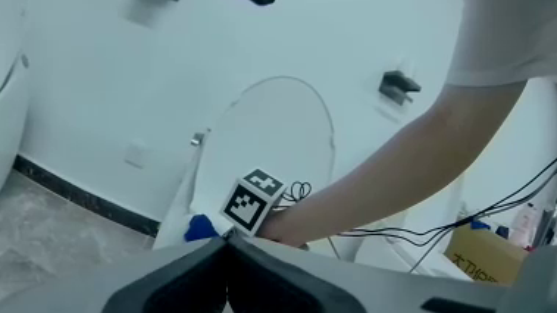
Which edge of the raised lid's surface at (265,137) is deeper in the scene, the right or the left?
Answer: right
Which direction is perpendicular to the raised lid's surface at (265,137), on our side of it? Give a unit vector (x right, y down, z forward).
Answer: x=0.32, y=0.04, z=-0.95
